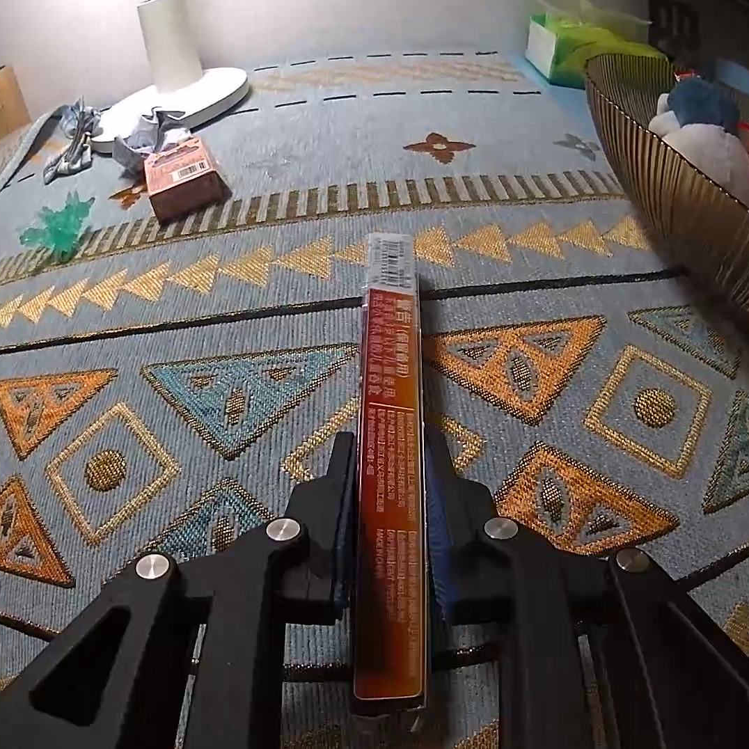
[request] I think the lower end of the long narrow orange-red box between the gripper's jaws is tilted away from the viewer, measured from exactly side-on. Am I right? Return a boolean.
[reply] False
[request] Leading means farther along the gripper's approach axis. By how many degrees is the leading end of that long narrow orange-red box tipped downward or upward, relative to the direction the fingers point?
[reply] Upward by 39°.
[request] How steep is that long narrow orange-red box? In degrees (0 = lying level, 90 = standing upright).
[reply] 1°.
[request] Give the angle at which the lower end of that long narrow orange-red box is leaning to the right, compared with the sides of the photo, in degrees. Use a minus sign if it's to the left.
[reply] 0
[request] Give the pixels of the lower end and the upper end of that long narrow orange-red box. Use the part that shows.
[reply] x=389, y=714 and x=390, y=234
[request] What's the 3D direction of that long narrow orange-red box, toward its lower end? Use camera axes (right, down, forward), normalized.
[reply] (-0.02, 0.85, -0.52)
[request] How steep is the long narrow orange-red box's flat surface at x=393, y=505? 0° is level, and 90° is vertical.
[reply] 7°.
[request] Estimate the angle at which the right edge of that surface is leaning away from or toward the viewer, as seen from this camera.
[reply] Away from the viewer by 6°.
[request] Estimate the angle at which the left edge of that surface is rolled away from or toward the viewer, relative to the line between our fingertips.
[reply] Toward the viewer by 4°.
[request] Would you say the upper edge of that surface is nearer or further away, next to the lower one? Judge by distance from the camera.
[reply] Further away.
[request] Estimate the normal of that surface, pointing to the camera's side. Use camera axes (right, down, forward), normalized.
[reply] (0.06, -0.52, -0.85)
